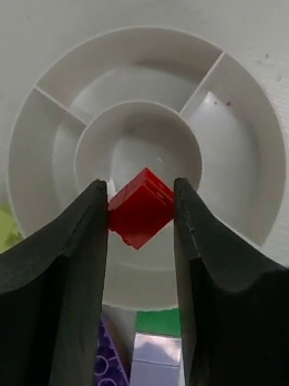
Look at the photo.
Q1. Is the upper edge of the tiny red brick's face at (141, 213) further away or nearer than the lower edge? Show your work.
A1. Normal (right, down, forward): (-0.05, 0.44, -0.90)
Result: nearer

